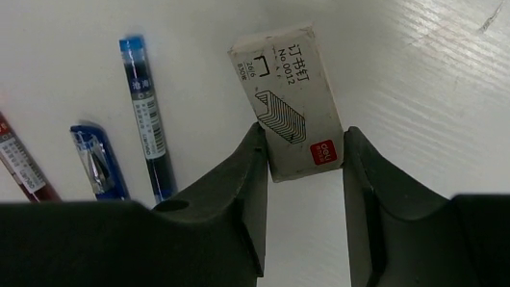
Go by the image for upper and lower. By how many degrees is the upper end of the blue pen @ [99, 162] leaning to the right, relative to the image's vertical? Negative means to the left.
-20

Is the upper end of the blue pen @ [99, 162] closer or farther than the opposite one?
Closer.

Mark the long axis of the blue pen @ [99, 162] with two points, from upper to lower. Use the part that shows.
[84, 122] and [114, 203]

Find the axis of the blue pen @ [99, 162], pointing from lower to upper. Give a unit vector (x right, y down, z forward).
x=-0.25, y=-0.91, z=-0.33

